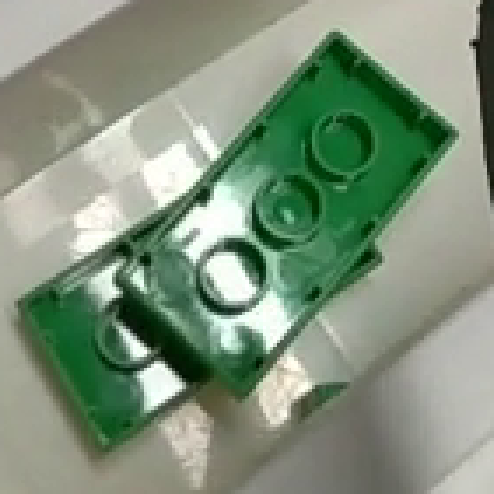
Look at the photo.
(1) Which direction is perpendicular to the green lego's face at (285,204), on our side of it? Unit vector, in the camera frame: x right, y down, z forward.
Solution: (0.12, -0.20, -0.97)
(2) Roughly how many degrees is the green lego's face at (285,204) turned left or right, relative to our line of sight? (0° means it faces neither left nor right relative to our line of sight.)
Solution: 9 degrees right.
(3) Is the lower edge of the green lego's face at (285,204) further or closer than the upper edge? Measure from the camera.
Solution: Closer.
